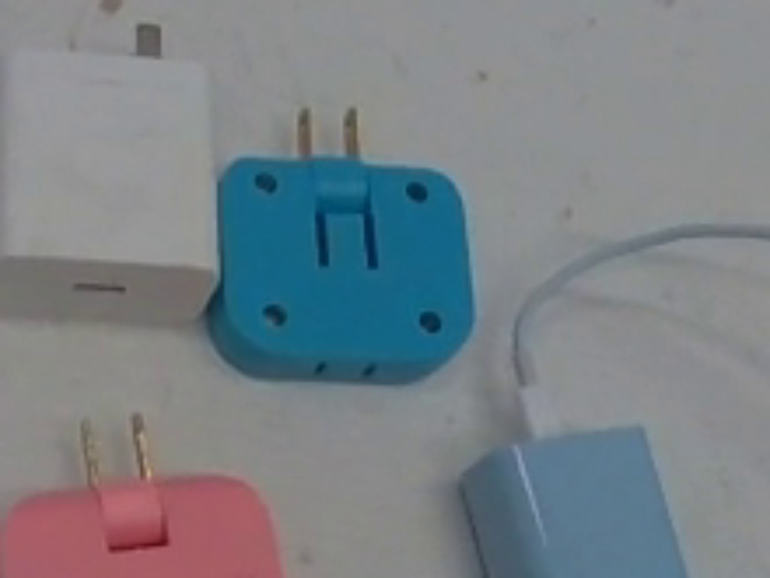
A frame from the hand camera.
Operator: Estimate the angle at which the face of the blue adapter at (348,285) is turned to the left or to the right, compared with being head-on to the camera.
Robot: 22 degrees right
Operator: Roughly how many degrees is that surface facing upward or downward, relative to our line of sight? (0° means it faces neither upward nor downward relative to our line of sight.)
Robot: 28 degrees up
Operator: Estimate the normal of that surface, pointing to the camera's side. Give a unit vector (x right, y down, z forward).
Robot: x=0.35, y=-0.43, z=-0.83
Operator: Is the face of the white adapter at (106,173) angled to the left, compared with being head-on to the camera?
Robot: No
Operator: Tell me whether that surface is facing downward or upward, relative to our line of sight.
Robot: Up
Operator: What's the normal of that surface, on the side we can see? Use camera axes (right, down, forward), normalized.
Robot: x=0.36, y=-0.43, z=-0.83
